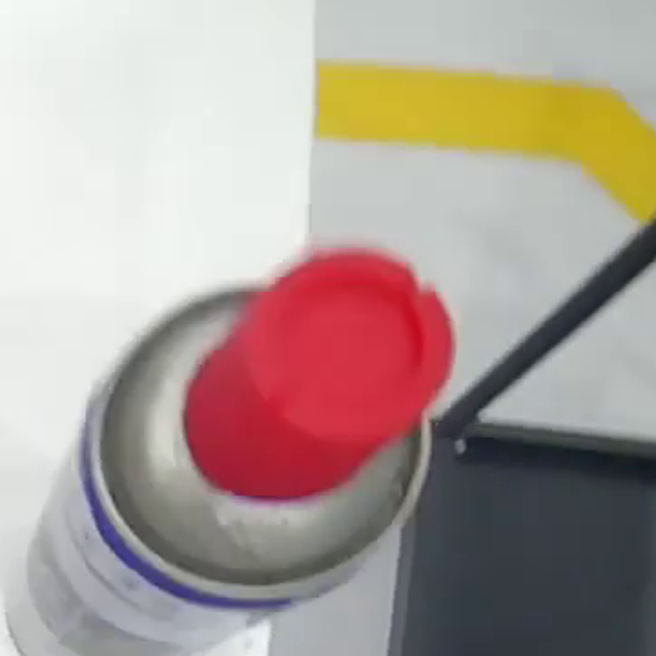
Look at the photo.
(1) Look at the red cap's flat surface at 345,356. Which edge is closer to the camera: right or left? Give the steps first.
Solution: Normal (right, down, forward): x=0.31, y=-0.40, z=-0.86
Result: The left edge
